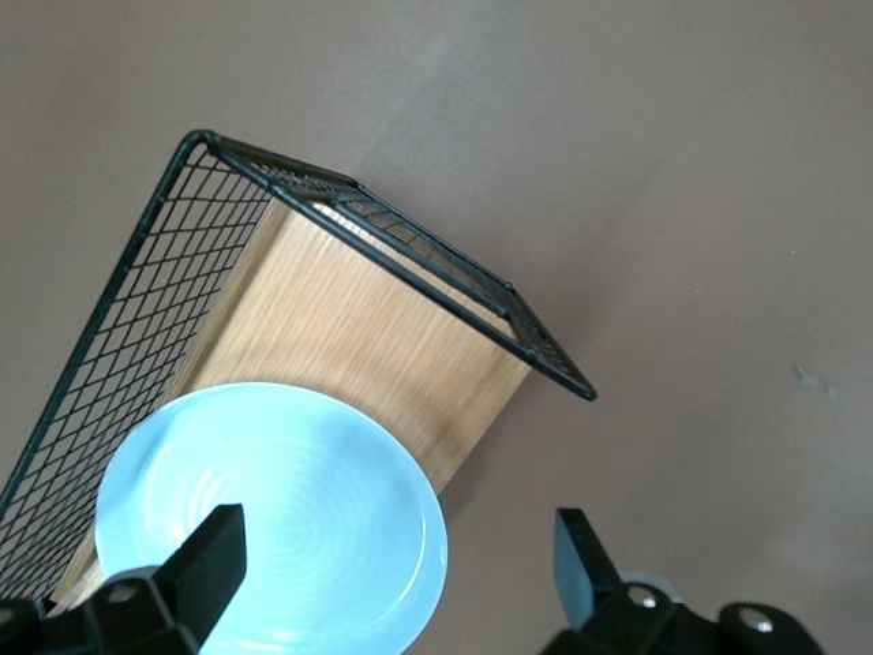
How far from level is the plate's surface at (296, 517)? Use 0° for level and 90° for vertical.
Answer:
3°.
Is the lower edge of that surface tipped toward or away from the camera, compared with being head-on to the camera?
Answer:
Away from the camera.
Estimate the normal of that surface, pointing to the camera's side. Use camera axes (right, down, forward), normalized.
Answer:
(-0.04, 0.18, -0.98)
